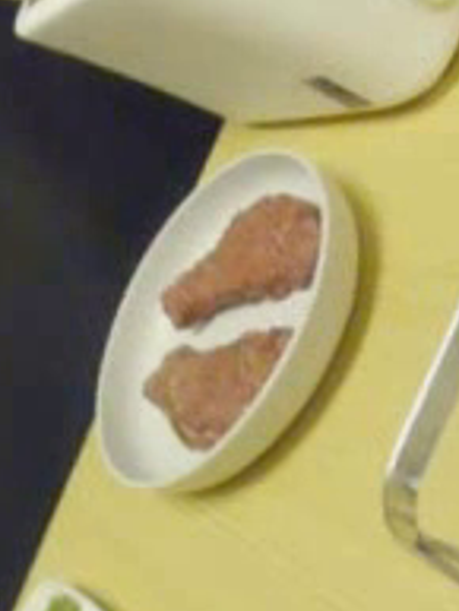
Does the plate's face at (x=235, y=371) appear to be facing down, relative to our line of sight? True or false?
false
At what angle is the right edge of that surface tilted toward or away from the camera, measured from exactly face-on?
toward by 58 degrees
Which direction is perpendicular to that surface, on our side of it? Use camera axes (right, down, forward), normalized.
(-0.81, -0.32, -0.48)
